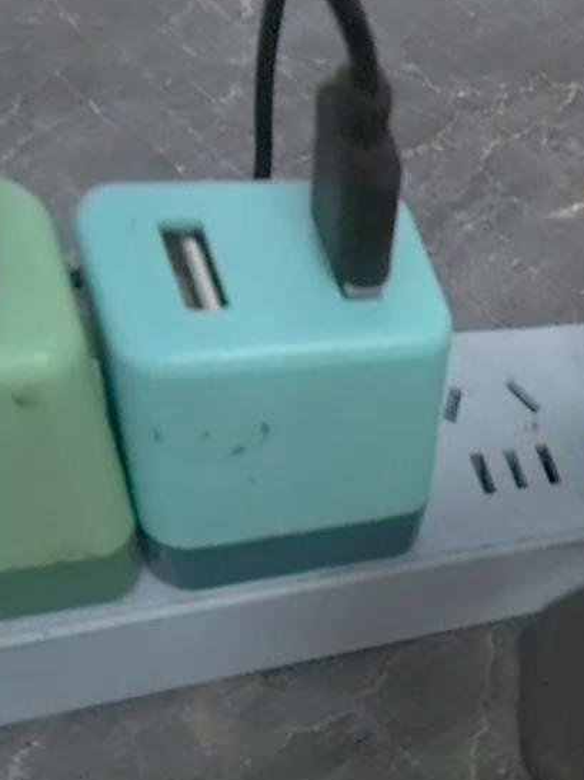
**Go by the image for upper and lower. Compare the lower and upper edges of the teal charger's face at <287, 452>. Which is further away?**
Lower.

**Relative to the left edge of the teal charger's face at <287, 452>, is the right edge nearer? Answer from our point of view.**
No.

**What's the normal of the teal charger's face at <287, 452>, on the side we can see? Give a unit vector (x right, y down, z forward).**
(0.24, 0.72, -0.65)

